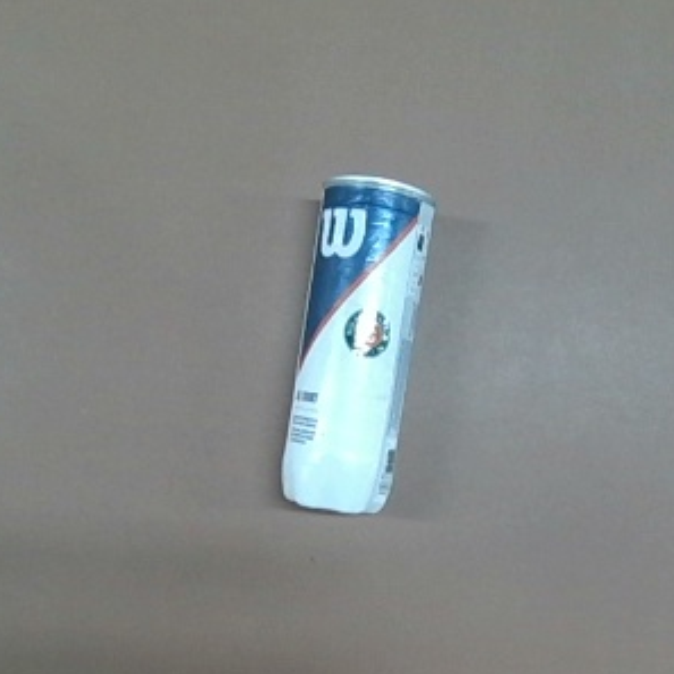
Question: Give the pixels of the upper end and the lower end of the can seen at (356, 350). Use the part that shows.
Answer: (383, 178) and (330, 511)

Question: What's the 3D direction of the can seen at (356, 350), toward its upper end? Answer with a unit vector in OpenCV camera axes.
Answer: x=0.17, y=-0.98, z=0.07

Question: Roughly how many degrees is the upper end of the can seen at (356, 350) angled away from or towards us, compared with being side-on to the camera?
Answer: Away from us by 3°.

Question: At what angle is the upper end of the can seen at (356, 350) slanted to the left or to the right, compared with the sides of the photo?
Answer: To the right by 9°.

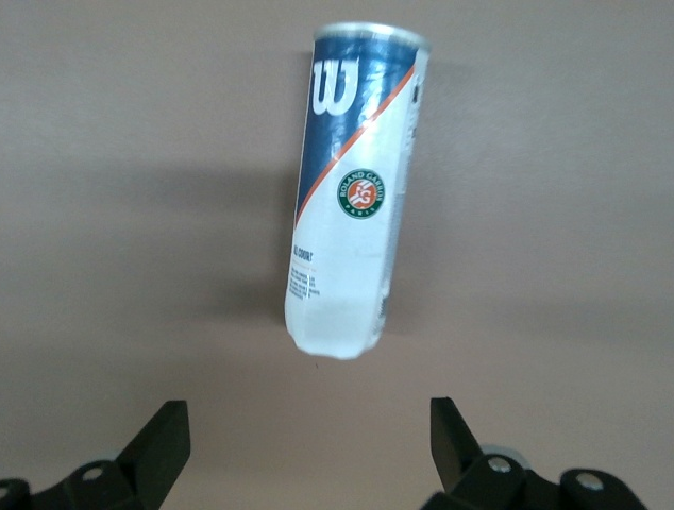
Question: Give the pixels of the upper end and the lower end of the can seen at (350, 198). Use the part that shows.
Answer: (376, 23) and (326, 356)

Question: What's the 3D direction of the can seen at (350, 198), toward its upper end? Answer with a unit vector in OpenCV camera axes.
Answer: x=0.14, y=-0.95, z=-0.26

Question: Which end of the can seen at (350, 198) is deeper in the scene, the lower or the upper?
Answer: The lower end.

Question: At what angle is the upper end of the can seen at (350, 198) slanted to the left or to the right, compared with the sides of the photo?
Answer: To the right by 9°.

